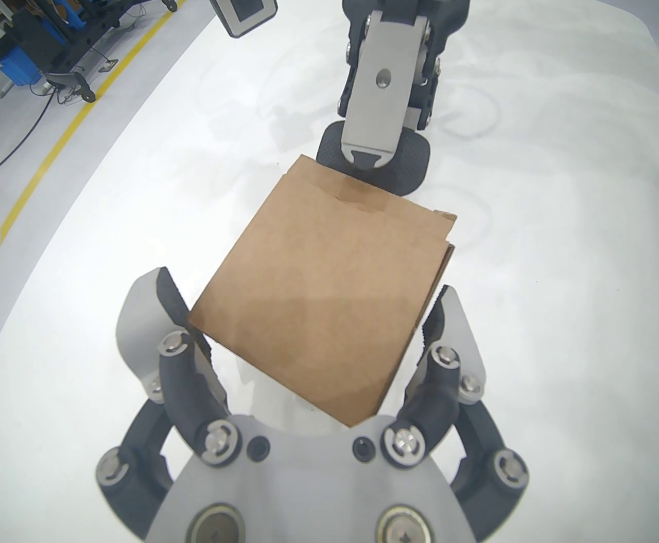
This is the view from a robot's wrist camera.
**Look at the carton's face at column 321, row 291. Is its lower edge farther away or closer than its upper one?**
closer

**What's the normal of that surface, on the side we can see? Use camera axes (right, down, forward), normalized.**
x=-0.01, y=-0.35, z=-0.94

